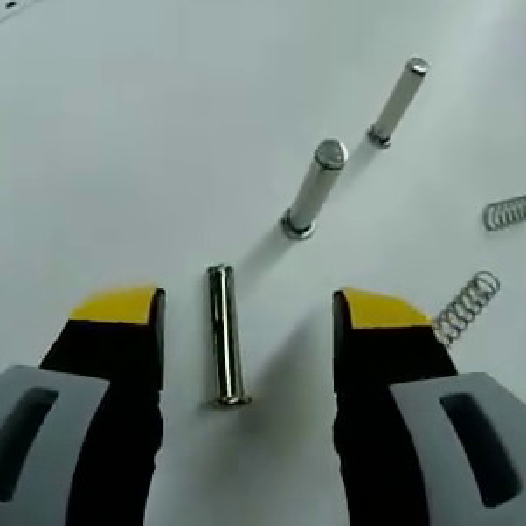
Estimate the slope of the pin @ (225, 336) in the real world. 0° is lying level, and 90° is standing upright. 5°
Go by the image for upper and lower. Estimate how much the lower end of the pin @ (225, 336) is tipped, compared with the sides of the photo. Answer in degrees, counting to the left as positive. -5
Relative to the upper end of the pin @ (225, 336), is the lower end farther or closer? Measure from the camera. closer
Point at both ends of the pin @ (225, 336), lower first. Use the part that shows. (231, 406) and (219, 264)
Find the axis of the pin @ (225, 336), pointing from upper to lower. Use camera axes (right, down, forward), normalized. x=0.12, y=0.91, z=-0.39
